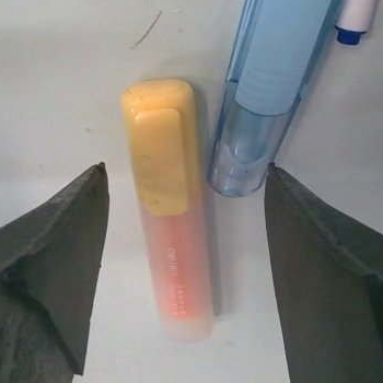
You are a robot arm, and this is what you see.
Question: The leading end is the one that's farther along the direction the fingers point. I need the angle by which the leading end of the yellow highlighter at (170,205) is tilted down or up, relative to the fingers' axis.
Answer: up by 69°

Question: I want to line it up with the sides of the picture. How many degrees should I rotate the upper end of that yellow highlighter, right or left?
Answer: turn it right by 9°

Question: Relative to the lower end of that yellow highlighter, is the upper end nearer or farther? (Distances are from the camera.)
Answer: nearer

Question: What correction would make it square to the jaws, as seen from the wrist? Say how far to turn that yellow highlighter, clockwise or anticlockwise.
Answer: turn it clockwise by 6°

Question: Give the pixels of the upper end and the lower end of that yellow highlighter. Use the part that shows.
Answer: (151,80) and (191,341)

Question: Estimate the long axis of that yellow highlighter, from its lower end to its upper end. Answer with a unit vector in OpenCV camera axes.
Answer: x=-0.10, y=-0.78, z=-0.62

